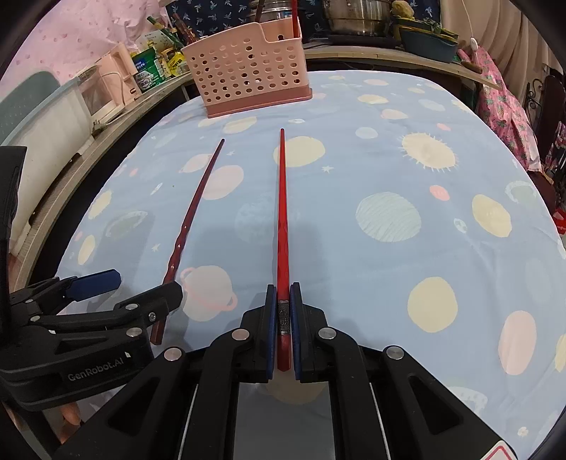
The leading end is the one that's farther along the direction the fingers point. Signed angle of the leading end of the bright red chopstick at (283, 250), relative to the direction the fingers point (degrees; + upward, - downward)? 38
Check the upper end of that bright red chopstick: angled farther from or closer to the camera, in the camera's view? farther
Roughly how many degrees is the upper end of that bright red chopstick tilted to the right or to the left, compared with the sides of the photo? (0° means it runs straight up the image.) 0 degrees
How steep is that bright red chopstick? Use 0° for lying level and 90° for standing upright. 3 degrees
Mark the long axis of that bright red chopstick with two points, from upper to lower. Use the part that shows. (282, 128) and (284, 371)
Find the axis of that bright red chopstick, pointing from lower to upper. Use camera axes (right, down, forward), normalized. [-0.01, -0.77, 0.63]
